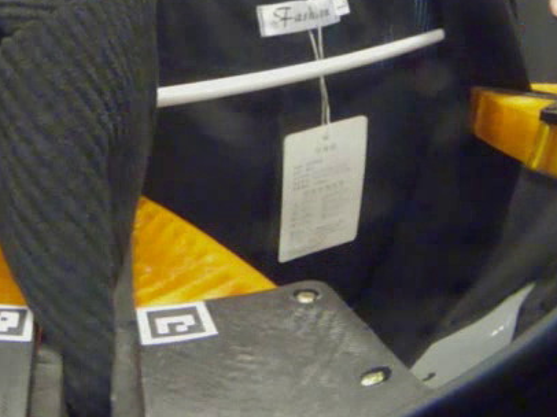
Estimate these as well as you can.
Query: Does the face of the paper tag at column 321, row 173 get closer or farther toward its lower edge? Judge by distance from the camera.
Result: farther
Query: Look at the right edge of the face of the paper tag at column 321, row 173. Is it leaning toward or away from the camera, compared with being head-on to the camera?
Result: away from the camera
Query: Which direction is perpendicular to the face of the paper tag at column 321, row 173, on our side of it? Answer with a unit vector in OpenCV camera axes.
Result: (0.31, 0.51, -0.81)
